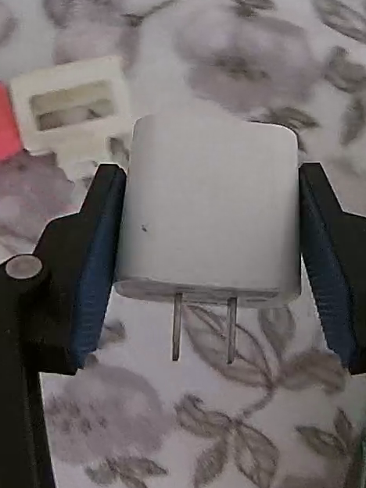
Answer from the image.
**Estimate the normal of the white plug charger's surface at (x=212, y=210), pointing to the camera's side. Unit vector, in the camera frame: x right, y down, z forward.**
x=0.08, y=-0.27, z=-0.96

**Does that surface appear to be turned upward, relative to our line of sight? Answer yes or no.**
yes

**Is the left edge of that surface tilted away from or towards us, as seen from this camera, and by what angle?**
towards by 8 degrees

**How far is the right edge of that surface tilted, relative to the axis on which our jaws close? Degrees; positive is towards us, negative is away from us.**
-6

